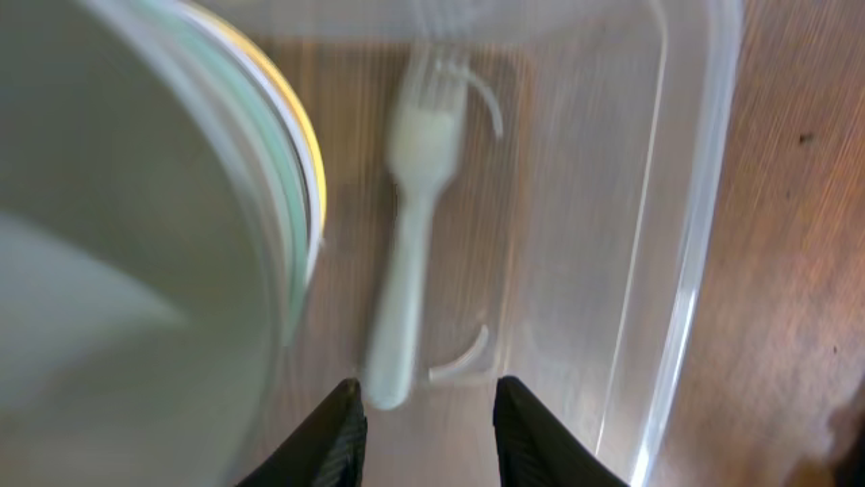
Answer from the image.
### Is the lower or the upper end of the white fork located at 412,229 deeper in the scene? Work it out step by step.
Ends: upper 439,45; lower 385,409
Axis, lower to upper (right, down, forward): x=0.15, y=-0.93, z=-0.33
Result: Lower

